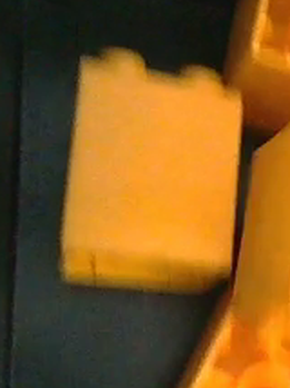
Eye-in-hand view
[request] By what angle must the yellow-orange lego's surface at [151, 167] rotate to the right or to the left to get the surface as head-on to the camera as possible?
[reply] Turn it 7° to the left
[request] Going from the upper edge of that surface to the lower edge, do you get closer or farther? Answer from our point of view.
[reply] Closer
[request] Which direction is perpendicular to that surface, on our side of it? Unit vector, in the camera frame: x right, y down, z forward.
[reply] (0.11, -0.22, -0.97)
